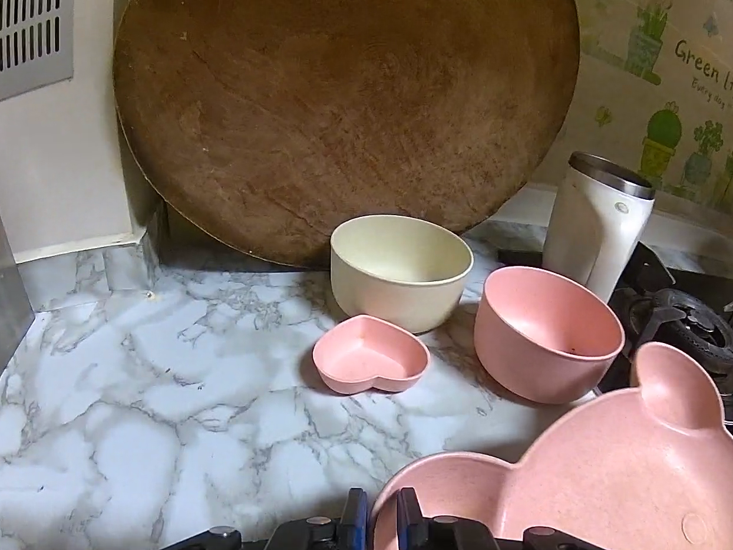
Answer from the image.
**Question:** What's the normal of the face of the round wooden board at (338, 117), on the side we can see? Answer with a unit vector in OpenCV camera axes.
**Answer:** (0.30, 0.55, -0.78)

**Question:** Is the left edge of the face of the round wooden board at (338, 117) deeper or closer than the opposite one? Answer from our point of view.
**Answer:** closer

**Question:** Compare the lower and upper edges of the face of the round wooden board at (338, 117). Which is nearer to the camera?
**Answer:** the upper edge

